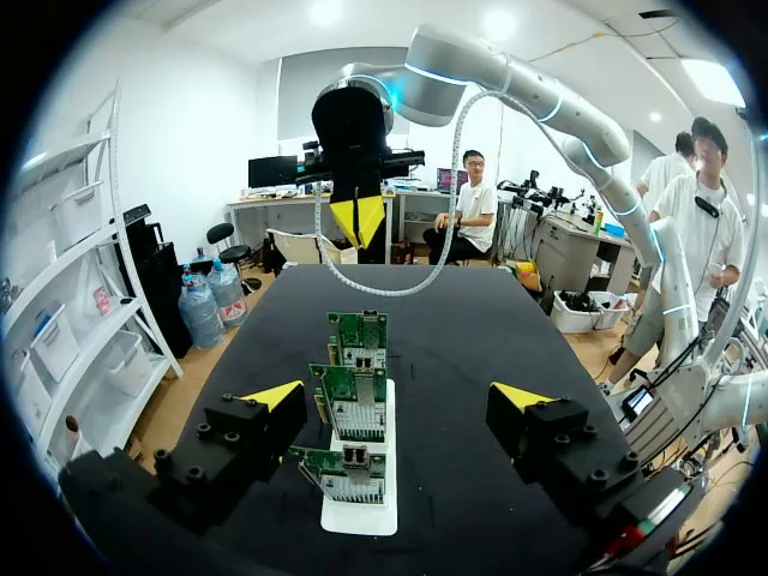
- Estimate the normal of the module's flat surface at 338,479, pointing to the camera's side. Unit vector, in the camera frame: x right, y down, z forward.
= [0.02, 0.40, -0.92]
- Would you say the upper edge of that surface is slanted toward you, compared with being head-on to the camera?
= yes
